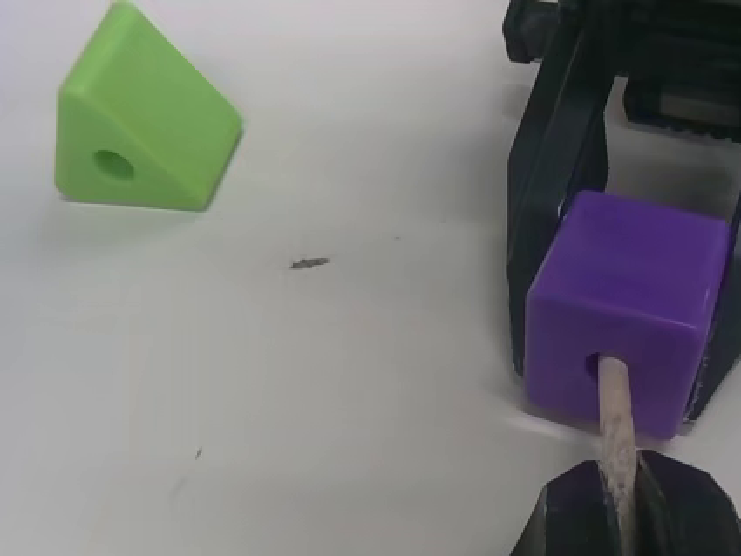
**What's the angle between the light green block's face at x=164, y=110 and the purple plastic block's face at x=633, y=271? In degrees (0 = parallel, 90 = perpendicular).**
63°

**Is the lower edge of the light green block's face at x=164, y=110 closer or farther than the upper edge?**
Closer

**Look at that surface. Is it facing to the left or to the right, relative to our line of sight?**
Right

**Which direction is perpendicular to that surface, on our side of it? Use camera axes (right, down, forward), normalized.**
[0.78, -0.23, -0.58]

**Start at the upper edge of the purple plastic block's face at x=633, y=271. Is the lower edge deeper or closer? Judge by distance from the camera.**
Closer

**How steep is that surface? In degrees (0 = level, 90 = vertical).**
2°

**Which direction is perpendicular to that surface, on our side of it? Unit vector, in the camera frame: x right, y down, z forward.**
[-0.15, -0.70, -0.70]

